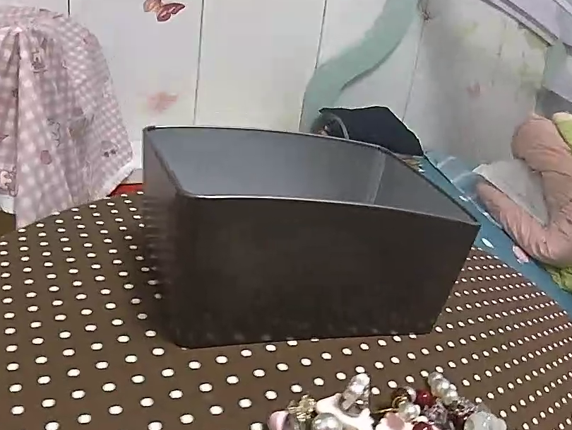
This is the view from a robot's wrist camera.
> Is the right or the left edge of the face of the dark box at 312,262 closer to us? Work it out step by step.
Normal (right, down, forward): [0.36, 0.46, -0.81]
Result: The left edge.
